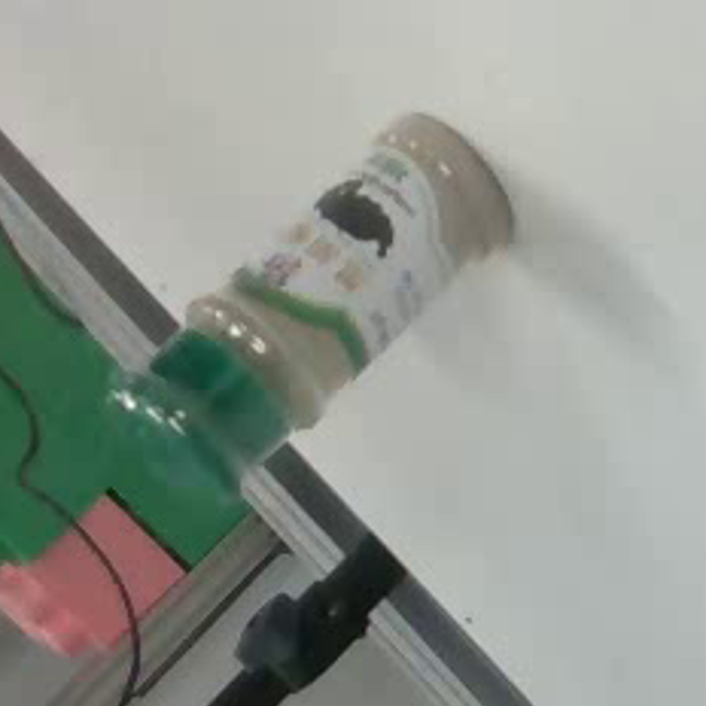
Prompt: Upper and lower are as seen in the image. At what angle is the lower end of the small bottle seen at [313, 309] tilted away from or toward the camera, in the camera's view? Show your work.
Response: Ends: lower [156, 471]; upper [469, 146]
Axis, upper to lower (right, down, forward): [-0.64, 0.68, -0.36]
Result: 22 degrees toward the camera

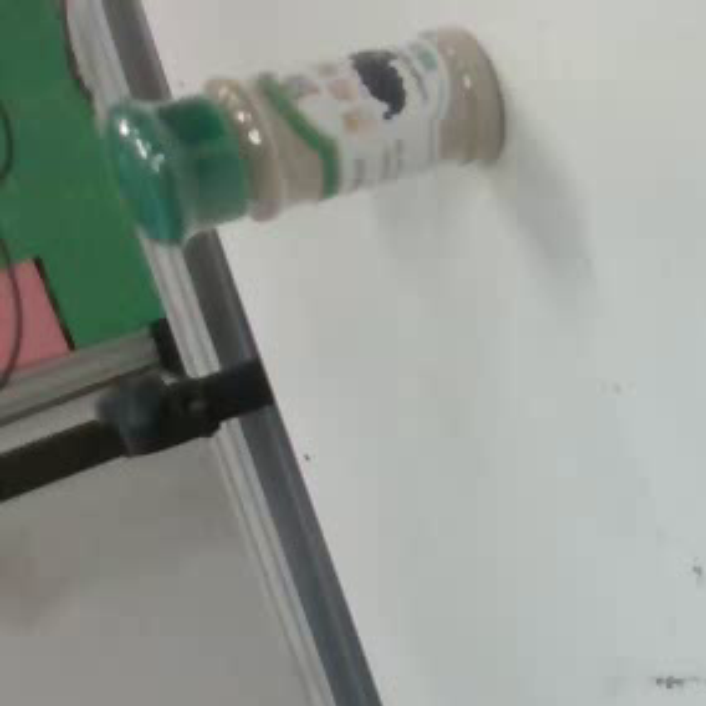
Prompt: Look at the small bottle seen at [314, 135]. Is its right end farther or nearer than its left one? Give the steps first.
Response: Ends: right [498, 85]; left [120, 187]
Axis, left to right (right, down, forward): [0.86, -0.34, 0.37]
Result: Farther

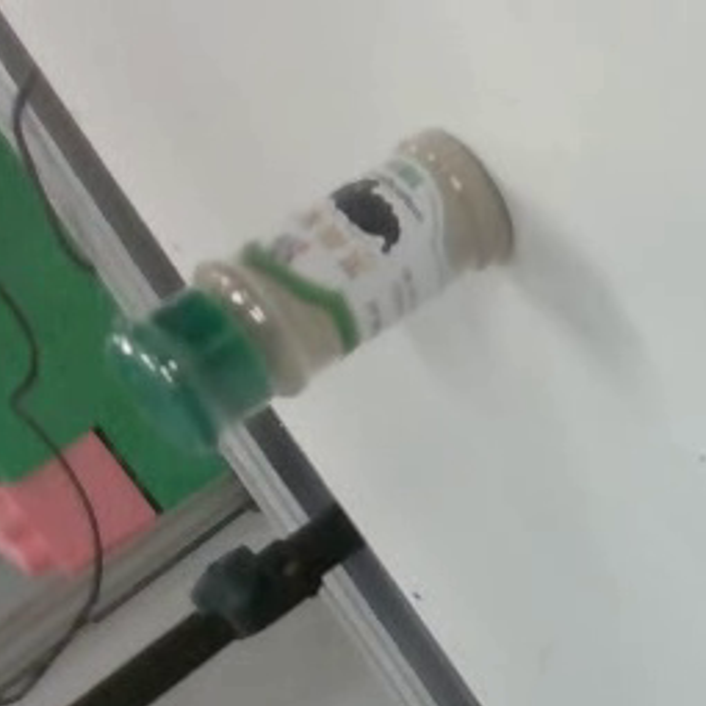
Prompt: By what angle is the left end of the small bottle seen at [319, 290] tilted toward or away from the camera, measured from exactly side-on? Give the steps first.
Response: Ends: left [146, 413]; right [485, 169]
Axis, right to left (right, down, forward): [-0.74, 0.58, -0.35]
Result: 21 degrees toward the camera

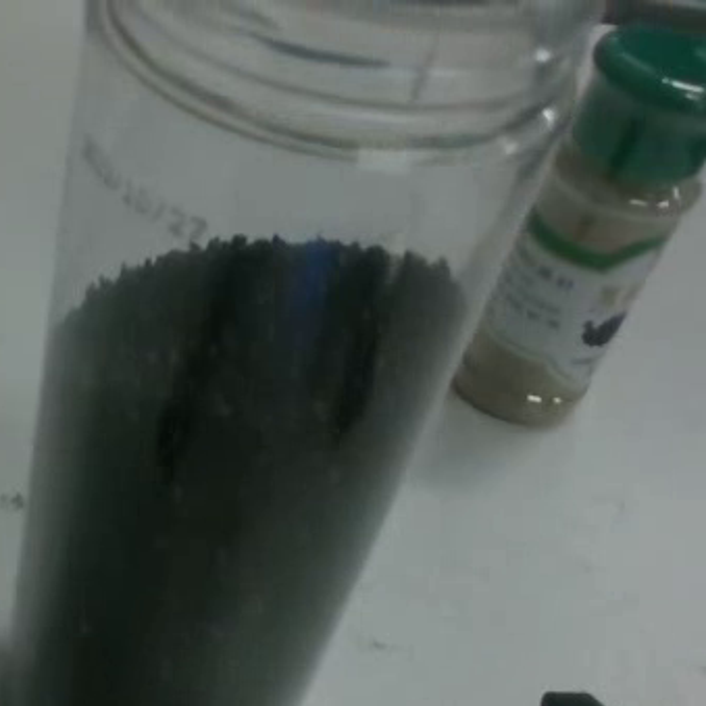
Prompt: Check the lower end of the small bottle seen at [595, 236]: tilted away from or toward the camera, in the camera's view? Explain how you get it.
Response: Ends: lower [512, 421]; upper [685, 32]
Axis, upper to lower (right, down, forward): [-0.23, 0.78, 0.58]
Result: Away from the camera

